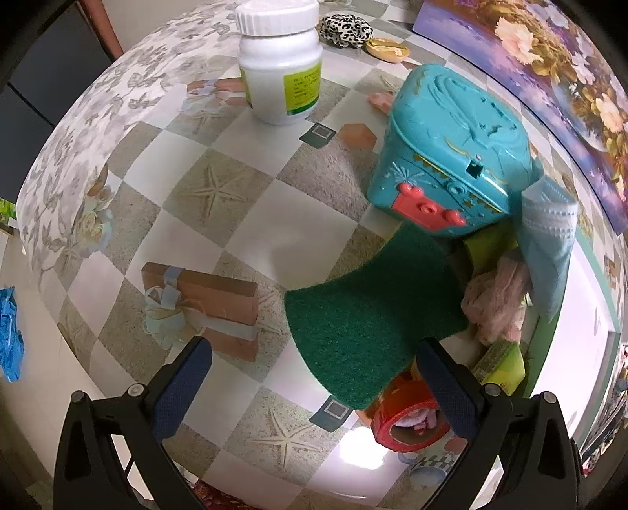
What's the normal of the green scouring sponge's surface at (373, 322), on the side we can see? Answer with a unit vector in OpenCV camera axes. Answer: x=0.06, y=-0.21, z=-0.98
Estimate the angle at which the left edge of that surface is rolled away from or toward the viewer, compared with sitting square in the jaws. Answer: 2° toward the viewer.
